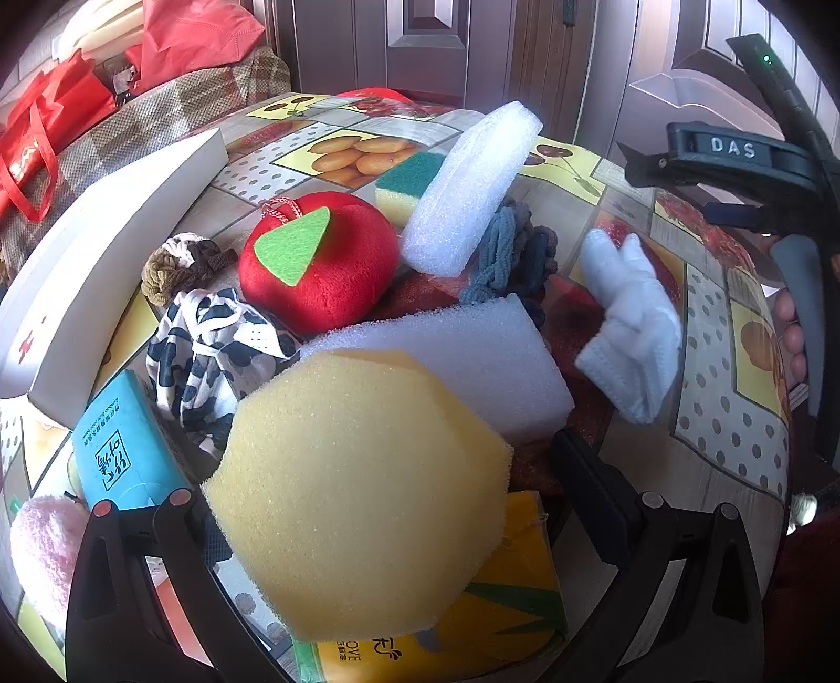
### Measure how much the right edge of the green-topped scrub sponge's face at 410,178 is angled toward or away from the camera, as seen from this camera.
0°

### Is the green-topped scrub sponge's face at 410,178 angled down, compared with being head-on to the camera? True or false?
false

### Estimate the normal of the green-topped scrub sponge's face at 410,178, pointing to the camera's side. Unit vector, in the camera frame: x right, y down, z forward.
[0.02, -0.54, -0.84]

